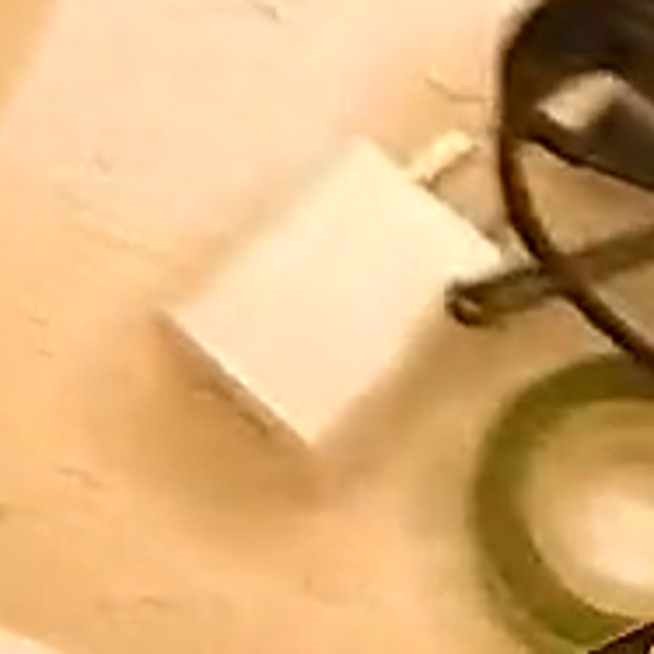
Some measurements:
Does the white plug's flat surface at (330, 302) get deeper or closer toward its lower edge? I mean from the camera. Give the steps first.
Normal (right, down, forward): [0.02, -0.45, -0.89]
Result: Closer.
